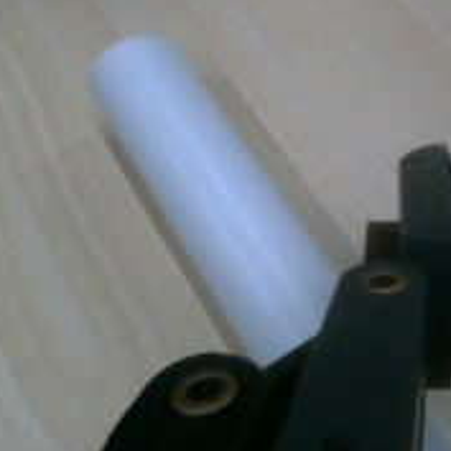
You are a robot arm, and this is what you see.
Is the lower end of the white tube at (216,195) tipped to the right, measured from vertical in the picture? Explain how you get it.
Ends: lower (308,338); upper (119,42)
Result: yes
